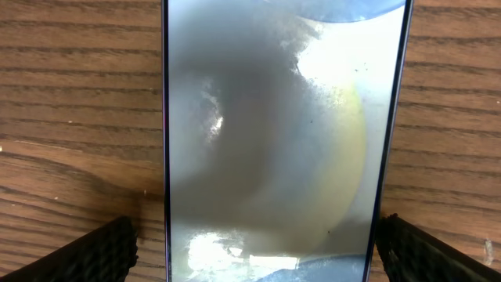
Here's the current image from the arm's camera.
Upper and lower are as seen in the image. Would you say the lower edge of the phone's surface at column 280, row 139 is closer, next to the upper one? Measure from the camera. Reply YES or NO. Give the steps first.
Normal (right, down, forward): (-0.02, 0.19, -0.98)
Result: NO

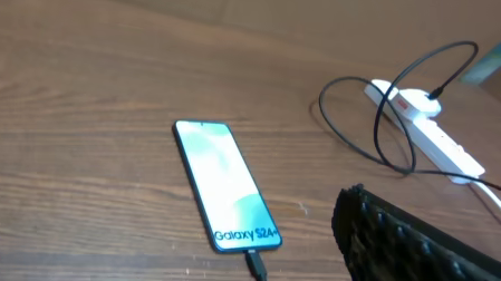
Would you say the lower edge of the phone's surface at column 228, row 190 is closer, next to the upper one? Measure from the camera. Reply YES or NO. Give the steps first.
Normal (right, down, forward): (0.45, -0.65, -0.62)
Result: YES

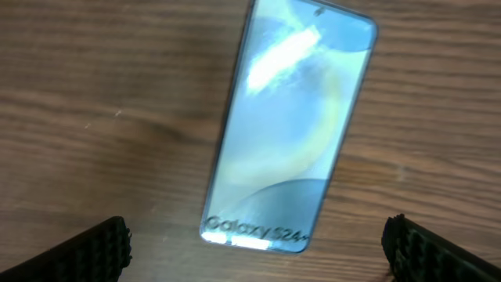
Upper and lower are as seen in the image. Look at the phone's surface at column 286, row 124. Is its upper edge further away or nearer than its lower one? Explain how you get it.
Normal (right, down, forward): (0.09, 0.23, -0.97)
Result: nearer

